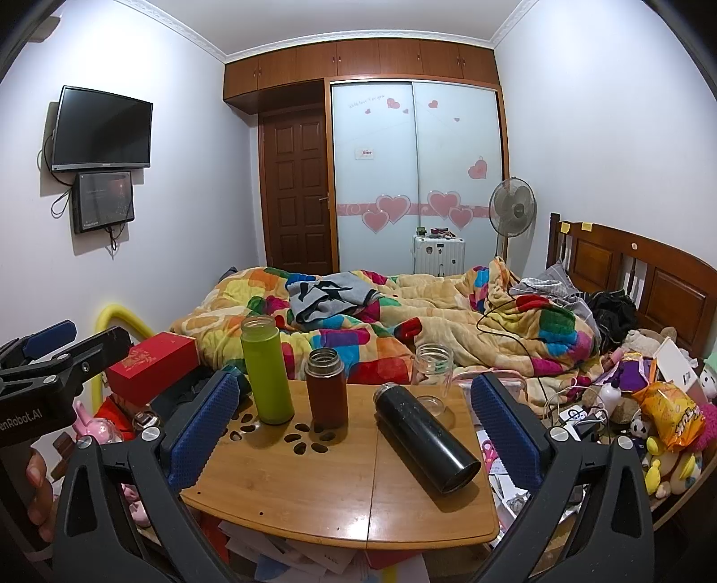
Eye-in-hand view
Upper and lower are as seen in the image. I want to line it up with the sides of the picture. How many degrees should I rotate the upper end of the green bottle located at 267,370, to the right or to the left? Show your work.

Ends: upper 257,315; lower 278,424
Result: Turn it 11 deg right

